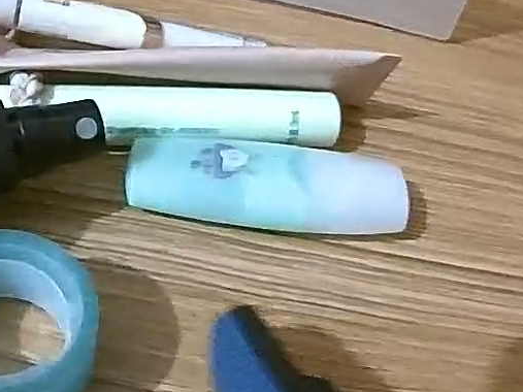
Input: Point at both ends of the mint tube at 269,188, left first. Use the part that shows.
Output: 124,168 and 413,208
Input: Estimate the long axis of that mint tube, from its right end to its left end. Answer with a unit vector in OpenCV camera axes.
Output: [-0.98, -0.13, -0.18]
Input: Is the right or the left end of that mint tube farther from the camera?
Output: the right end
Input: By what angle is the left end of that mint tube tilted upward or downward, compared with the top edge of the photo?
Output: 8 degrees upward
